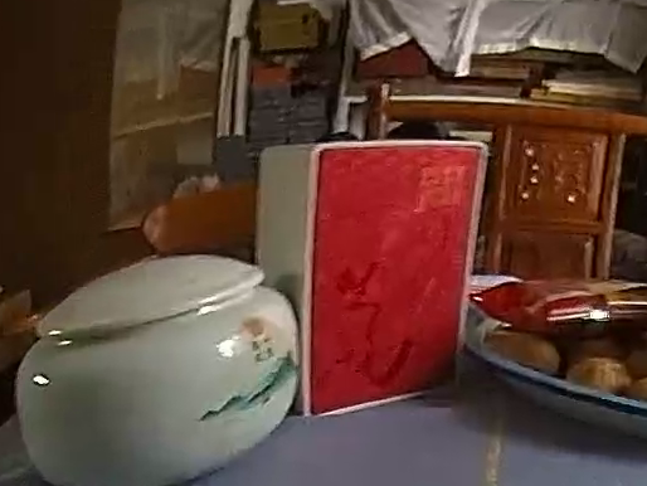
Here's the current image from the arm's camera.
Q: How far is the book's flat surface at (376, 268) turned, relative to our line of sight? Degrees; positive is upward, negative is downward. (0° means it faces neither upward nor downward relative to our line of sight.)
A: -10
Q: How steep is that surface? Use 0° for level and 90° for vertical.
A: 89 degrees
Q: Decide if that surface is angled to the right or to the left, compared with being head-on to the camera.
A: right
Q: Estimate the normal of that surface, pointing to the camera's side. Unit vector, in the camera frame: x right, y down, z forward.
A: (0.35, 0.12, -0.93)
